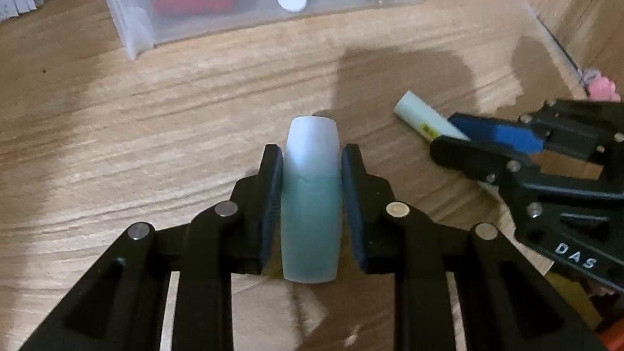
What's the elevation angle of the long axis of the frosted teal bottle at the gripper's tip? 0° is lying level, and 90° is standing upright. 10 degrees
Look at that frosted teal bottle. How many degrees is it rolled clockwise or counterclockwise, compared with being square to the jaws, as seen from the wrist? 0 degrees
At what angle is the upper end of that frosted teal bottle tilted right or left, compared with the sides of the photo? 0 degrees
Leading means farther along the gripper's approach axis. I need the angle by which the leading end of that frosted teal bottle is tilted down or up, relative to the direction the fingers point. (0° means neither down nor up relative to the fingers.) 46 degrees up
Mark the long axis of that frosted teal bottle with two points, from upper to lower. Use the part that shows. (313,116) and (312,282)
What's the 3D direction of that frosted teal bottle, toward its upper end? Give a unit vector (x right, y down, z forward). (0.00, -0.98, 0.18)
